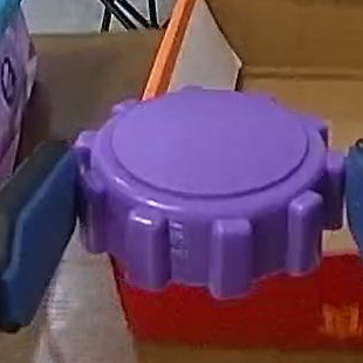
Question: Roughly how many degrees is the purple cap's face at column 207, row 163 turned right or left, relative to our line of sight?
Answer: 2° right

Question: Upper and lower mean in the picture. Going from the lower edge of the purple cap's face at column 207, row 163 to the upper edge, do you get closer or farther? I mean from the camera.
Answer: farther

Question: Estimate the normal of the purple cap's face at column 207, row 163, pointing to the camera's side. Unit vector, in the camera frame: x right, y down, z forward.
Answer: (0.01, -0.78, -0.63)

